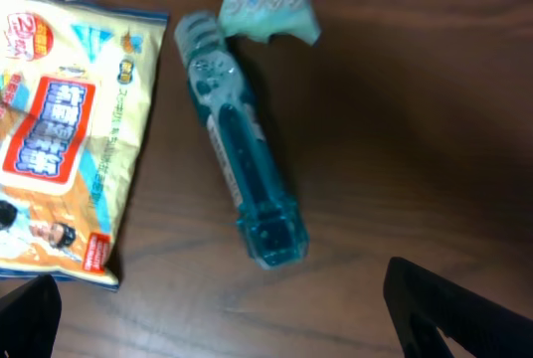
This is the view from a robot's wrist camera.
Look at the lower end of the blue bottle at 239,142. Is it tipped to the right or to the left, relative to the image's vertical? to the right
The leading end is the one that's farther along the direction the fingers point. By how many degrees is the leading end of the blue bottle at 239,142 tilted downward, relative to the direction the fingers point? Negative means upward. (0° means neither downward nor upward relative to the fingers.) -54
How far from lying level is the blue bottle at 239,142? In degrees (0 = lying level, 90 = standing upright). 2 degrees
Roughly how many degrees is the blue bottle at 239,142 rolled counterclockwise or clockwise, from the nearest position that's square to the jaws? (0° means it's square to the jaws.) 23 degrees counterclockwise
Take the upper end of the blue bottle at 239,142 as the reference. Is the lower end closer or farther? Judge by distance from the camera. closer
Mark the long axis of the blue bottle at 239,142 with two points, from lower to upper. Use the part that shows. 283,266 and 192,13
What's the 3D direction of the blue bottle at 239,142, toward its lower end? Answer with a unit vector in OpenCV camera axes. (0.34, 0.93, -0.13)
